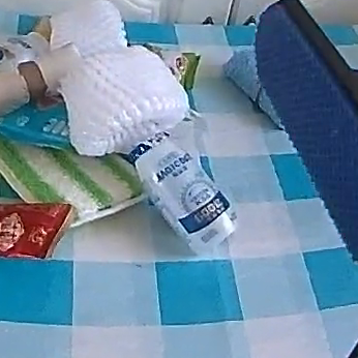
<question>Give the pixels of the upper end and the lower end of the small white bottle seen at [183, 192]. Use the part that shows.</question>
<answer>[144, 141] and [222, 243]</answer>
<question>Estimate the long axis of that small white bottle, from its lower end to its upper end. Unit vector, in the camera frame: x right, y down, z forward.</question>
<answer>x=-0.59, y=-0.79, z=0.15</answer>
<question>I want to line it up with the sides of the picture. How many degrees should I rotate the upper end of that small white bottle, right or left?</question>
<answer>Turn it 37° right.</answer>
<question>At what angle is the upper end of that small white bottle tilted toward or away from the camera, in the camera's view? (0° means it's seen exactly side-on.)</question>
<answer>7° away.</answer>
